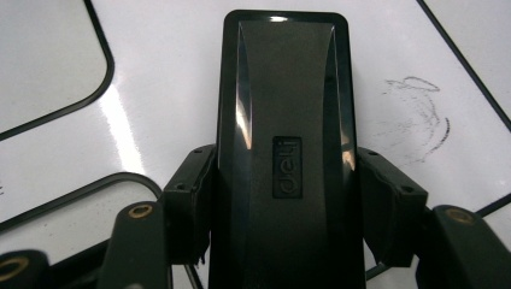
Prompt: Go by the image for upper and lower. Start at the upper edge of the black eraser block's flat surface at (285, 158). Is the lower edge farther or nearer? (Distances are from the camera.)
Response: Nearer.

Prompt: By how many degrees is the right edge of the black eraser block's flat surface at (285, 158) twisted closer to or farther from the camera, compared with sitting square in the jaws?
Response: 0°.

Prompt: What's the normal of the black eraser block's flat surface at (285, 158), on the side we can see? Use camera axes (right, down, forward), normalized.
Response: [0.01, -0.24, -0.97]

